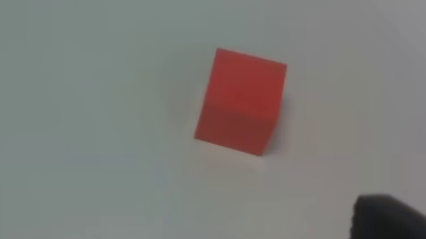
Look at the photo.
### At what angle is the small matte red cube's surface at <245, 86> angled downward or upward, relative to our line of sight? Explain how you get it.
Normal (right, down, forward): x=0.20, y=-0.53, z=-0.82
Result: Up by 36 degrees.

